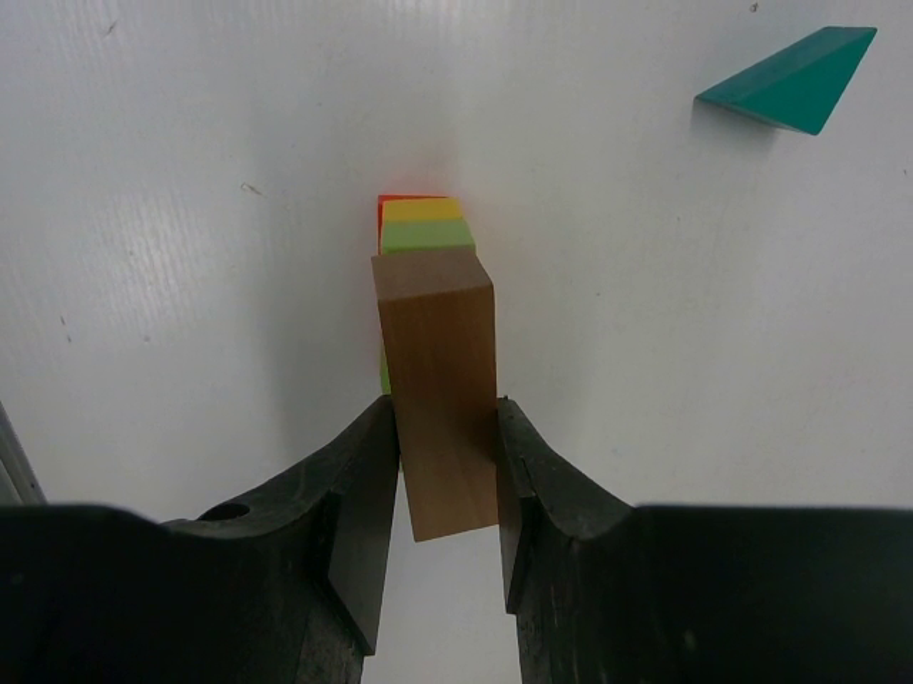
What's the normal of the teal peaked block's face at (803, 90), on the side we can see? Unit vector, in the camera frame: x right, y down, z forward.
[0.07, 0.46, -0.89]
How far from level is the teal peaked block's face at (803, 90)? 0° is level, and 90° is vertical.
3°.
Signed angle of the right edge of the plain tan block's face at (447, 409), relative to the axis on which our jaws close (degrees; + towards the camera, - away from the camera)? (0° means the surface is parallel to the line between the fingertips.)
-8
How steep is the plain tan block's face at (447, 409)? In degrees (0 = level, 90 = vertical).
2°.
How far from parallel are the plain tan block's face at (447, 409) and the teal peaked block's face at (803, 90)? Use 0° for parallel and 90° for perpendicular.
4°.
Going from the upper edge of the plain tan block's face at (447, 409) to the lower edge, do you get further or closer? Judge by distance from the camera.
Further.
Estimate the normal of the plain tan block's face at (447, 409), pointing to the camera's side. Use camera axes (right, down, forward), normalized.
[0.12, 0.50, -0.86]
